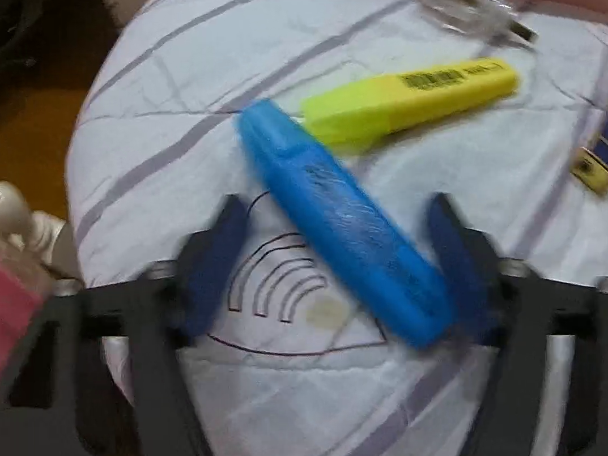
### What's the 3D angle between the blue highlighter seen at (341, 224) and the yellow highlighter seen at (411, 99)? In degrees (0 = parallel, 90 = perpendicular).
72 degrees.

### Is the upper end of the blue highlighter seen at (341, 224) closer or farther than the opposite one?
Farther.

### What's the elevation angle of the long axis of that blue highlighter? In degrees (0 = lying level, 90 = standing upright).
3 degrees.

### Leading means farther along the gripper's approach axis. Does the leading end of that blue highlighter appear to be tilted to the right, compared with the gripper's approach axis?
No.

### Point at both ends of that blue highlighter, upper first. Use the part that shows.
(246, 108) and (443, 334)

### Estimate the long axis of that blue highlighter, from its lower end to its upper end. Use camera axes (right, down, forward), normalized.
(-0.59, -0.75, 0.29)

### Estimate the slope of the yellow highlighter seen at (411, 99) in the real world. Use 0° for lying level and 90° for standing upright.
0 degrees.

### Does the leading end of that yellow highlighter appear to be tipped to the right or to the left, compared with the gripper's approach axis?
To the right.

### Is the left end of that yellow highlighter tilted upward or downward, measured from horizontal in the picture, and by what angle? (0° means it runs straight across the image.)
Downward by 17 degrees.

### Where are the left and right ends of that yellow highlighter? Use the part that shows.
(305, 130) and (516, 67)

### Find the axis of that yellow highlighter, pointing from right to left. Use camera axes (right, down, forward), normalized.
(-0.95, 0.32, -0.06)

